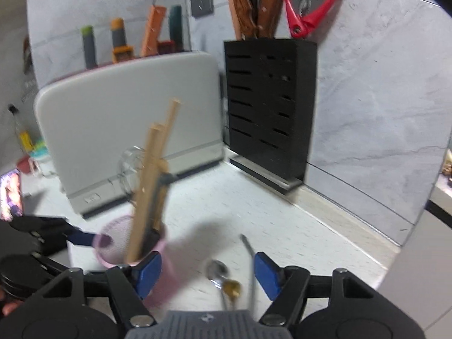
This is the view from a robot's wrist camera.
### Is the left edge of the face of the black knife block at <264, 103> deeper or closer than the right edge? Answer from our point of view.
deeper

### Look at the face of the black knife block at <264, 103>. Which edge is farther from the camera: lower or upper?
the lower edge

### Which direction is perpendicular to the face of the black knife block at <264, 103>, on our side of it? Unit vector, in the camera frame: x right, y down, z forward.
(-0.79, 0.31, -0.52)

